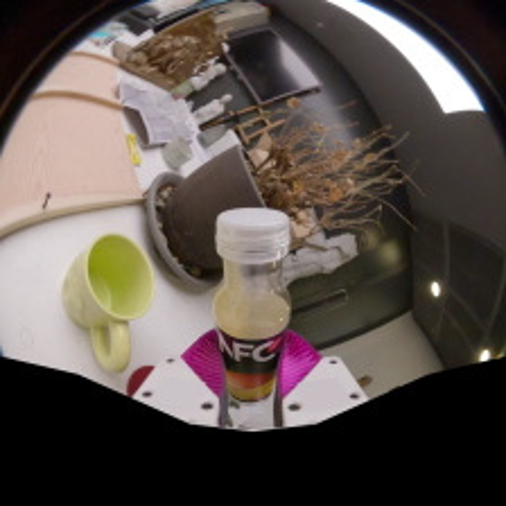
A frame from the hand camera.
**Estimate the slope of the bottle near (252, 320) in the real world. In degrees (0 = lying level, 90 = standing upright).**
25°

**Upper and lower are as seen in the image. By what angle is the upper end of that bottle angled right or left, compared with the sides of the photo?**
0°

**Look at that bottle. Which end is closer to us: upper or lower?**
upper

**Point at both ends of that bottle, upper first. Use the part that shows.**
(253, 208) and (253, 428)

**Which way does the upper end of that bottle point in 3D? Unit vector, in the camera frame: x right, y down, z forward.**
[0.00, -0.95, -0.32]

